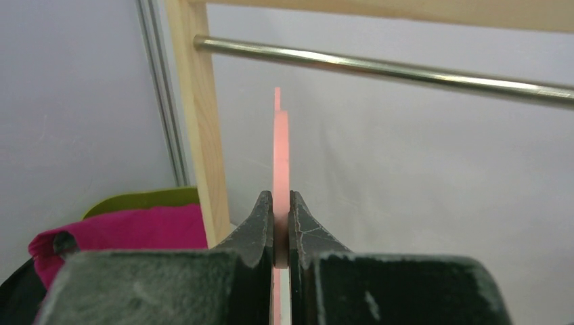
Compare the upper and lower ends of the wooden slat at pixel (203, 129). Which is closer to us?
Upper.
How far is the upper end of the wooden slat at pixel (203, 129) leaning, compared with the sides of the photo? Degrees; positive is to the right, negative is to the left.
-9
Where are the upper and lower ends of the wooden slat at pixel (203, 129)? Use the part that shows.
(183, 0) and (222, 245)
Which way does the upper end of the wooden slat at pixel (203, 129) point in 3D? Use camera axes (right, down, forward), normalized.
[-0.01, -0.87, -0.49]
